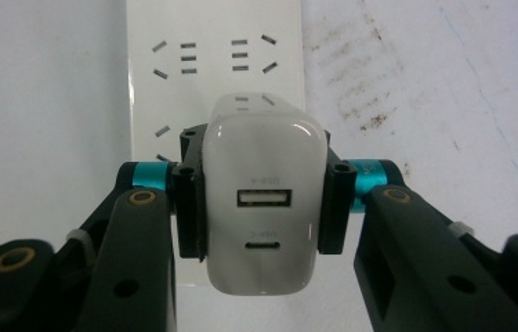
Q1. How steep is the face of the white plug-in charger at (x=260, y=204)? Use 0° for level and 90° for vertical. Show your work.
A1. Normal (right, down, forward): [0.09, 0.33, -0.94]
Up: [0.05, 0.00, -1.00]
Result: 19 deg.

